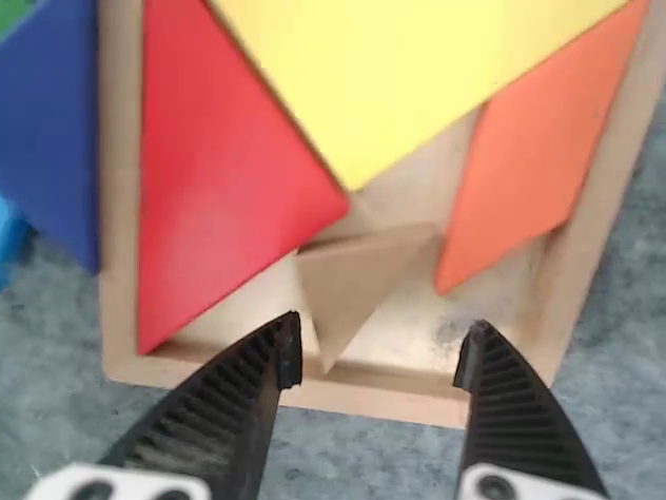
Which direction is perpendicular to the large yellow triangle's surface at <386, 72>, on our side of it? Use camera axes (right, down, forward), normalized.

[-0.09, 0.34, -0.94]

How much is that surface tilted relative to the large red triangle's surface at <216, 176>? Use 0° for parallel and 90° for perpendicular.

0°

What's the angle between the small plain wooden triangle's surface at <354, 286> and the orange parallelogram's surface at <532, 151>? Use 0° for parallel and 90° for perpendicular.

4°

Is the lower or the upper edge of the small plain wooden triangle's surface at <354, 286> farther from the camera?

lower

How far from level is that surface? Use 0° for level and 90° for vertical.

2°

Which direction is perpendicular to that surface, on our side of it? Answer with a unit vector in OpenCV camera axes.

[-0.03, 0.34, -0.94]

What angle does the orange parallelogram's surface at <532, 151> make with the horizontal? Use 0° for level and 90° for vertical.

2°

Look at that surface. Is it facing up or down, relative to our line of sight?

down

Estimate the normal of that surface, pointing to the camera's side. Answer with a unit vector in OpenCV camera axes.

[-0.09, 0.33, -0.94]

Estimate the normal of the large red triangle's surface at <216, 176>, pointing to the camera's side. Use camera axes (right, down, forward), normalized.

[-0.08, 0.34, -0.94]

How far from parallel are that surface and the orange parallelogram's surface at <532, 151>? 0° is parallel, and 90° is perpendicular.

1°

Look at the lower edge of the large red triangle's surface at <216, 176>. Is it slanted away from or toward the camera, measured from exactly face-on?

away

